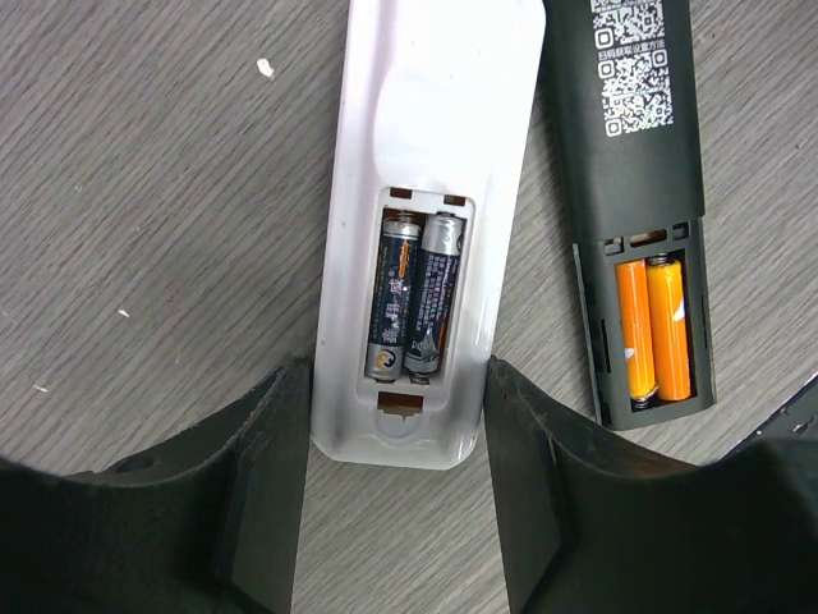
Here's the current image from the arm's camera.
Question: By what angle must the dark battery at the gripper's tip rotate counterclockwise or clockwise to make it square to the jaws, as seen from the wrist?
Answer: turn it 11 degrees CCW

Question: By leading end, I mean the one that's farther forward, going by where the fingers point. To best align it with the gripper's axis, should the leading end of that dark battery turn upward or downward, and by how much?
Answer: turn it 54 degrees down

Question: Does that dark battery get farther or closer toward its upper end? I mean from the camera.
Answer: closer

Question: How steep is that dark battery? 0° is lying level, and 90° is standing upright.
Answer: 3 degrees

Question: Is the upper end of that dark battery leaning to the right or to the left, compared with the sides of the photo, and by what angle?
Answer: 10 degrees right

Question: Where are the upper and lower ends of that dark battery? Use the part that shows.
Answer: x=446, y=215 and x=418, y=383

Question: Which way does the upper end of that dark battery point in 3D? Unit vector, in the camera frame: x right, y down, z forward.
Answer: x=0.15, y=-0.96, z=-0.23

